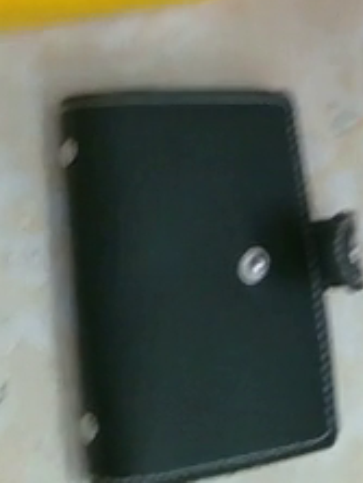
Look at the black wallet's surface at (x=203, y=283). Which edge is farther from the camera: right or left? The right edge.
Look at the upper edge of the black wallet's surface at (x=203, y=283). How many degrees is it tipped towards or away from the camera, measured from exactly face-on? 2 deg away from the camera.
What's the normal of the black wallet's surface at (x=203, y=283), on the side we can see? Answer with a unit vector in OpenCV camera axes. [0.41, -0.06, -0.91]
